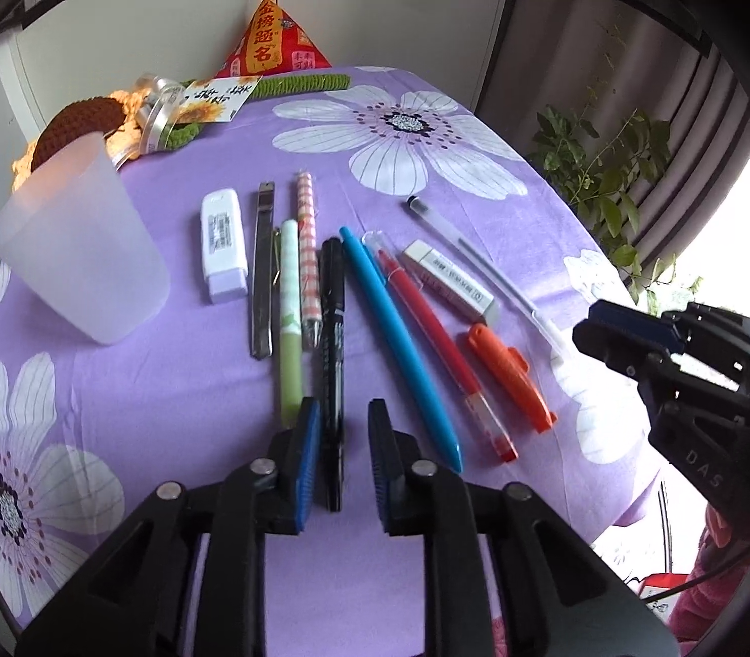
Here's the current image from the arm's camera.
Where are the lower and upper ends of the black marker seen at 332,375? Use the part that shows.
333,511 and 333,237
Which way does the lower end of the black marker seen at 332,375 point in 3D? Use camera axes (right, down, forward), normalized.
[0.05, 0.91, -0.41]
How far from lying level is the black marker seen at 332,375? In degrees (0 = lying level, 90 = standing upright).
2°
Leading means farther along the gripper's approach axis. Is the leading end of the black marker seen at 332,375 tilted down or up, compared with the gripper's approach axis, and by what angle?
50° up
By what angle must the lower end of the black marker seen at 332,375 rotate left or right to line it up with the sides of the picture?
0°
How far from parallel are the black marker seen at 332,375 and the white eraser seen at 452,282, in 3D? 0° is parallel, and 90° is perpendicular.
46°
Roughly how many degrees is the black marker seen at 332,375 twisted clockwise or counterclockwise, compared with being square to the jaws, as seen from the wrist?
1° counterclockwise
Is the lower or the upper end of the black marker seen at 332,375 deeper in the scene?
the upper end
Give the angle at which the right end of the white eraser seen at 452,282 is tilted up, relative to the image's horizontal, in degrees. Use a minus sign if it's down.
-39
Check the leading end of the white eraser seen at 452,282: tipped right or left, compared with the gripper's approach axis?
left
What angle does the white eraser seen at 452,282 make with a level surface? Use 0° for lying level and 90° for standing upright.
1°
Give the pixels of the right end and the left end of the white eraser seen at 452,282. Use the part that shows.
496,319 and 406,247
